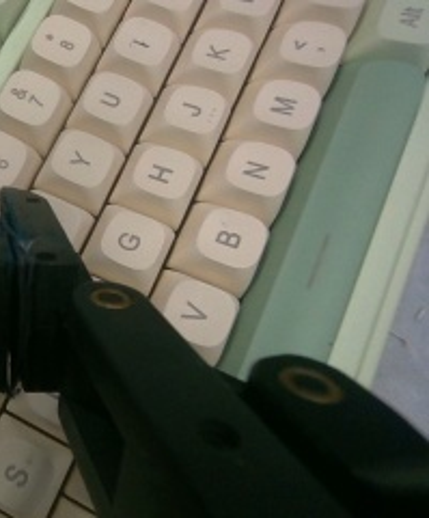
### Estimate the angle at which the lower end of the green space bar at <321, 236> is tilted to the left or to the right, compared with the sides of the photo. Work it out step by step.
Ends: lower <262, 386>; upper <391, 61>
Result: Left by 22 degrees.

